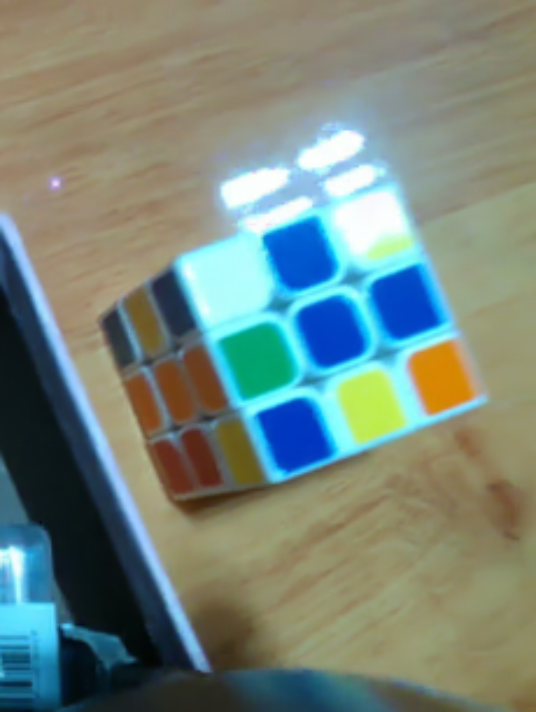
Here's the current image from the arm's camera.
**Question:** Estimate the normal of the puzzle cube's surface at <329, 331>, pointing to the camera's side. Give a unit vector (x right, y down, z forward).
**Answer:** [0.45, -0.16, -0.88]

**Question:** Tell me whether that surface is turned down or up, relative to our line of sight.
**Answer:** up

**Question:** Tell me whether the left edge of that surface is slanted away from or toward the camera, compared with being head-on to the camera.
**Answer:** toward

